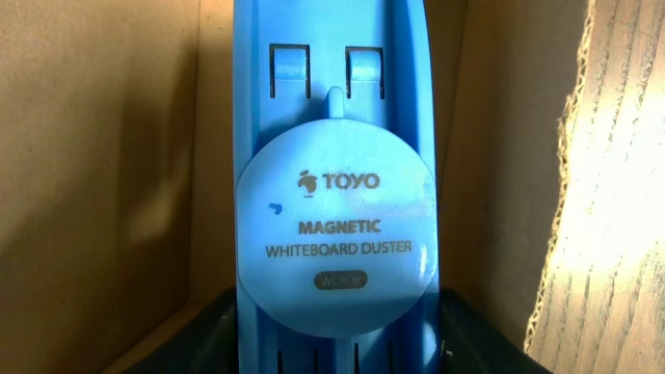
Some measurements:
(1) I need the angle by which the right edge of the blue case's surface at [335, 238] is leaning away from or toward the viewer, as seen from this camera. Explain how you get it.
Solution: Normal (right, down, forward): x=0.06, y=-0.02, z=-1.00
Result: 4 deg away from the viewer
